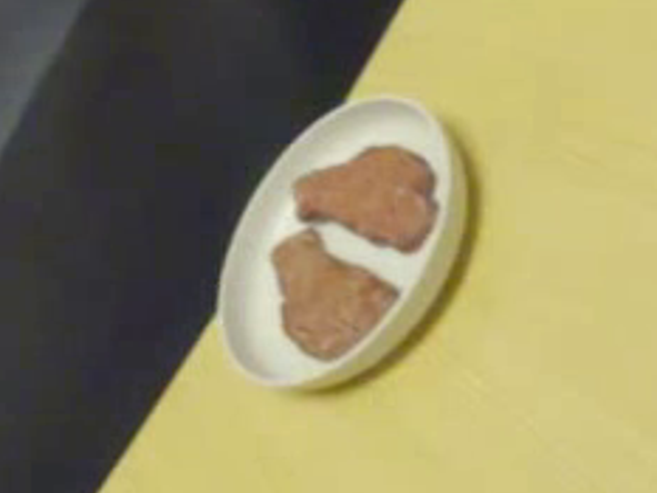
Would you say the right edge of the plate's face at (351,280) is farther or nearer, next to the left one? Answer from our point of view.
nearer
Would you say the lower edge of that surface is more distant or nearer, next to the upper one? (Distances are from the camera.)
nearer
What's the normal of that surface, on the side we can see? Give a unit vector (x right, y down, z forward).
x=-0.71, y=-0.40, z=-0.58
